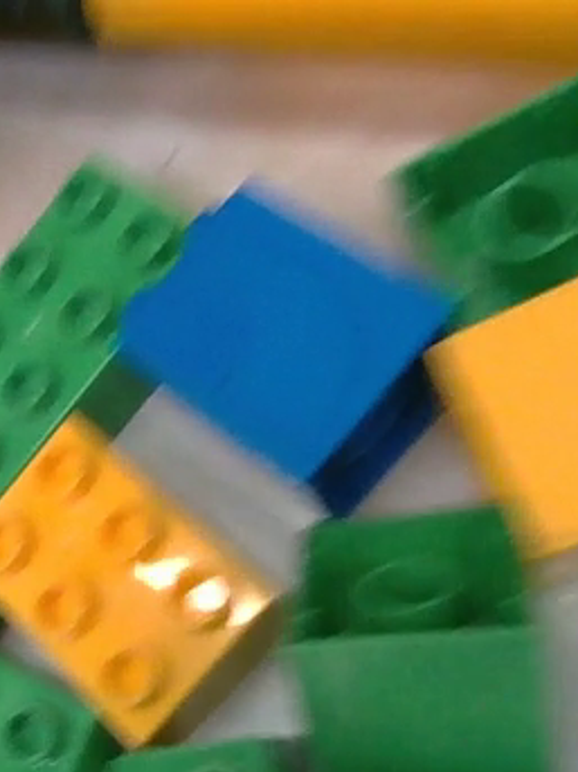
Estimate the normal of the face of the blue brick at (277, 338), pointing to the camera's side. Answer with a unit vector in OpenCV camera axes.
x=-0.22, y=-0.35, z=-0.91

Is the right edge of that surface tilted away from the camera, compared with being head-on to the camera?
No.

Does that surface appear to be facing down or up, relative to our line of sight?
Up.

